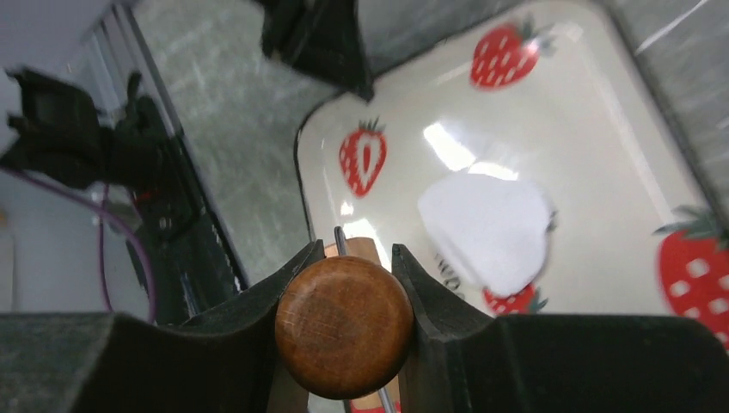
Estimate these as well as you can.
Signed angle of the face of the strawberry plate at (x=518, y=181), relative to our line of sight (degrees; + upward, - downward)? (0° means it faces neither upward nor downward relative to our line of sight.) 12
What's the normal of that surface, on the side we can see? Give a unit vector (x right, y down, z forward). x=-0.44, y=-0.14, z=-0.88
